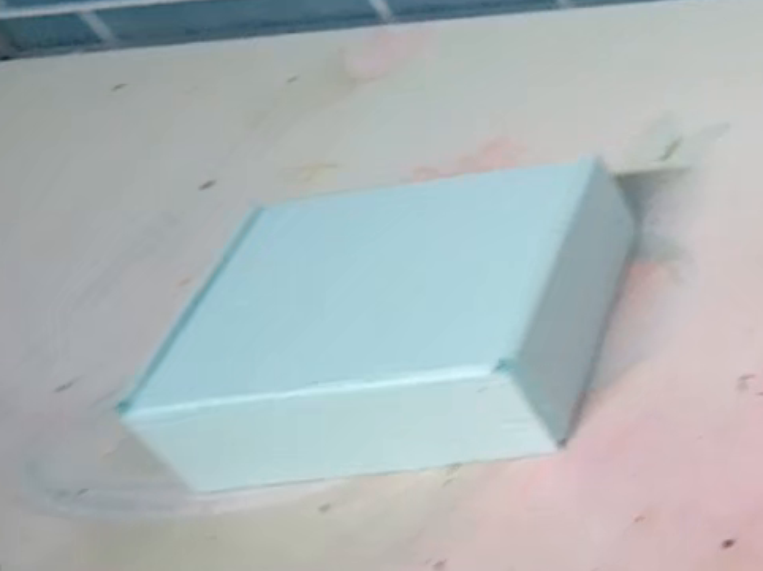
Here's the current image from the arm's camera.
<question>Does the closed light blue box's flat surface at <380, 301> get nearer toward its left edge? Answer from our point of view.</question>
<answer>No.</answer>
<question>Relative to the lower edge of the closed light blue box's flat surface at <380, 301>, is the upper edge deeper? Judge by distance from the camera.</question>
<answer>Yes.</answer>
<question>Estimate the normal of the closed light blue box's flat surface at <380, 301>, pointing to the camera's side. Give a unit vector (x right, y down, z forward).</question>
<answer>(-0.52, -0.67, -0.53)</answer>
